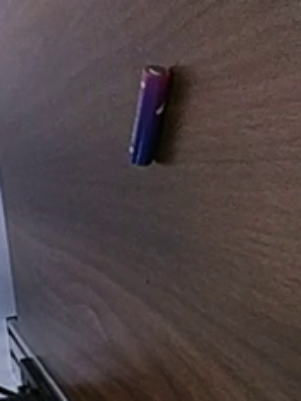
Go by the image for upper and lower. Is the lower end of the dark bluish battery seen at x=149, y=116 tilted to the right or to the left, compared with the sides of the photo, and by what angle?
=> 10° to the left
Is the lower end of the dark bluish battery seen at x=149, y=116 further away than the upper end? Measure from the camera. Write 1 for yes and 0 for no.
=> 1
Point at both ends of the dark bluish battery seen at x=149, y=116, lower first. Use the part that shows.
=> x=140, y=167 and x=158, y=65
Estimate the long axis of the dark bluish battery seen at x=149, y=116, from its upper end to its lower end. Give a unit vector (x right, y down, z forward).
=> x=-0.19, y=0.79, z=0.58
